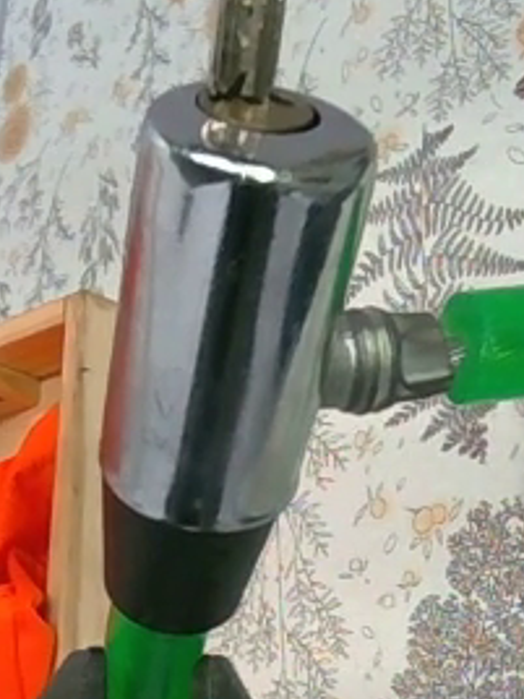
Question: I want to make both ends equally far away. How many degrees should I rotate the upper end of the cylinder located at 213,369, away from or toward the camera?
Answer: turn it away from the camera by 34 deg

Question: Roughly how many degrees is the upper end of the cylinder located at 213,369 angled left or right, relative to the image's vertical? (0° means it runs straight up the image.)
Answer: right by 10 deg

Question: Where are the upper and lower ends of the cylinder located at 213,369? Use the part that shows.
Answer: 262,90 and 168,632

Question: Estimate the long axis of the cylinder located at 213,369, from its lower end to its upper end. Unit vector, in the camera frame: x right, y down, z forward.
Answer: [0.17, -0.84, -0.51]

